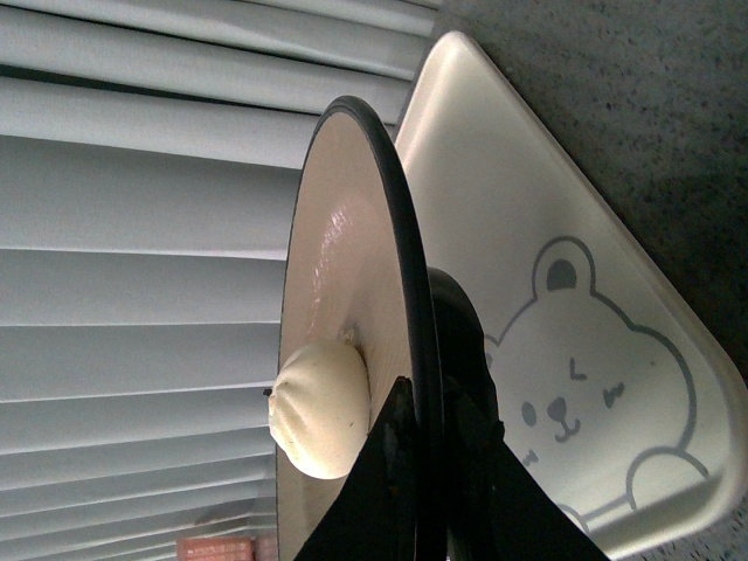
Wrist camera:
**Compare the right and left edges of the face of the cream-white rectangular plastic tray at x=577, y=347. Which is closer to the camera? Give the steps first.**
Normal (right, down, forward): x=-0.94, y=-0.03, z=-0.34
Result: right

